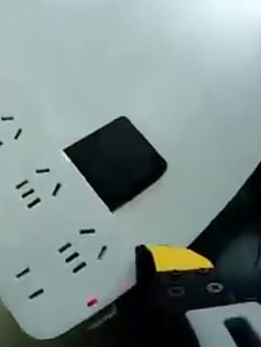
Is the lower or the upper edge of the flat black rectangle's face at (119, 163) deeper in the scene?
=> upper
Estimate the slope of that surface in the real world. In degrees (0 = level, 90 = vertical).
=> 1°
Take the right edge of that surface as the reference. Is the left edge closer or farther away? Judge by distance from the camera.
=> closer
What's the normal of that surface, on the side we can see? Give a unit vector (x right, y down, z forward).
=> x=0.27, y=-0.42, z=-0.87
